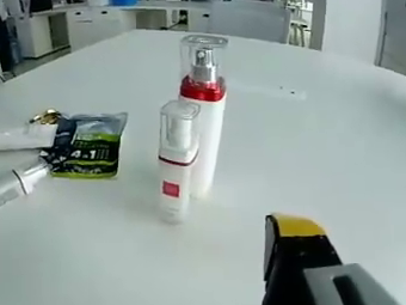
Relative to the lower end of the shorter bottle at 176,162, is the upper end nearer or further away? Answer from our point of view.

Nearer.

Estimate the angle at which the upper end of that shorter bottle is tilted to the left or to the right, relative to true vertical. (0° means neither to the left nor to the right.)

0 degrees.

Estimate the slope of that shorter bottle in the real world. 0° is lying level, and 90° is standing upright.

83 degrees.

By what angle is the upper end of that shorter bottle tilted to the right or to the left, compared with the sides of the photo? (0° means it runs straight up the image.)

Right by 4 degrees.

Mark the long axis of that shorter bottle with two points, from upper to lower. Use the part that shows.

179,100 and 171,223

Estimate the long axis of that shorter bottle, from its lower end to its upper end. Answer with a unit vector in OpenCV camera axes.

(0.09, -0.86, -0.50)

